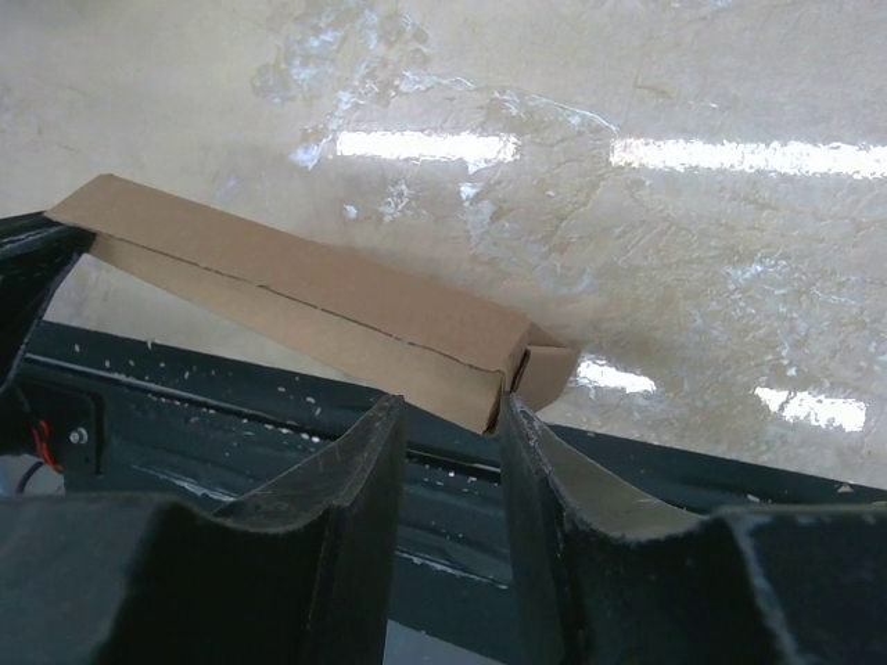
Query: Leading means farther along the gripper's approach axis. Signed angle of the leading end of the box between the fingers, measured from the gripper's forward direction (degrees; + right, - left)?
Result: -64
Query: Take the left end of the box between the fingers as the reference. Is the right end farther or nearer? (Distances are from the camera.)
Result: nearer
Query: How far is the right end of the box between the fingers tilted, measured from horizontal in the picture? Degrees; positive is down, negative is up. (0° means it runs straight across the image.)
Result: 21
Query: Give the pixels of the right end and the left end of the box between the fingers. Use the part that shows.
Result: (562, 396) and (53, 197)
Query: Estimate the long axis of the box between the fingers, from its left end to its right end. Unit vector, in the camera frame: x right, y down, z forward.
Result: (0.89, 0.34, -0.31)
